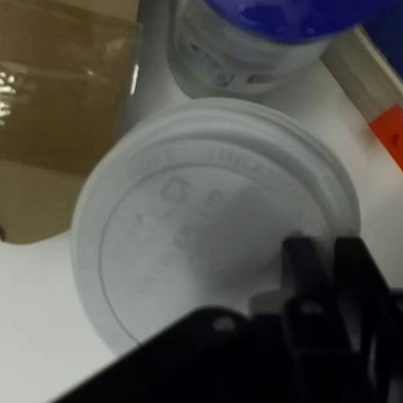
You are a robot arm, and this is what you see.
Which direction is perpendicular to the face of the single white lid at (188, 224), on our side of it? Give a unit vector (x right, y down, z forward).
(-0.10, 0.17, -0.98)
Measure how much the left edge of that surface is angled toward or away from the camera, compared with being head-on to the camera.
7° away
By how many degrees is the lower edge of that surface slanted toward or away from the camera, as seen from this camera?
12° away
